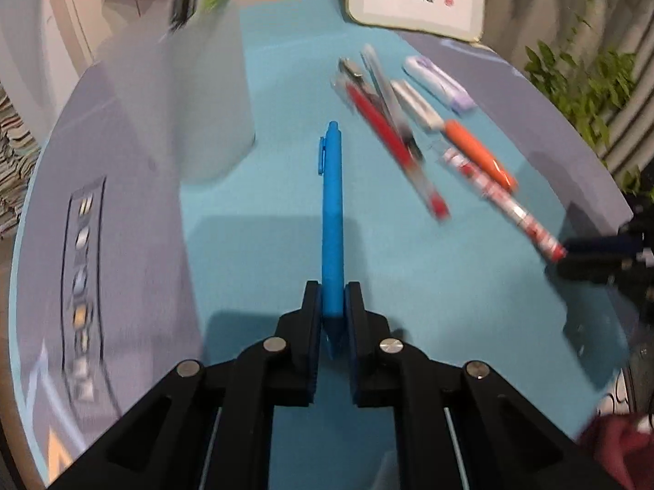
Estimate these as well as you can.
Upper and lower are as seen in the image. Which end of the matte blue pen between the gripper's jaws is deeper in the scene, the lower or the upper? Upper
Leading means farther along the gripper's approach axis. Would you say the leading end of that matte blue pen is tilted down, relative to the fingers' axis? Nope
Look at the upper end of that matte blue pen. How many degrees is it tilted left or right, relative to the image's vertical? 1° left
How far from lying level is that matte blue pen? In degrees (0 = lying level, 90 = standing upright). 4°
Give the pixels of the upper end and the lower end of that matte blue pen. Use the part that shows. 330,121 and 335,357
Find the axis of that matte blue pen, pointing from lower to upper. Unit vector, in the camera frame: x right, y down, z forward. [-0.01, -0.88, 0.48]
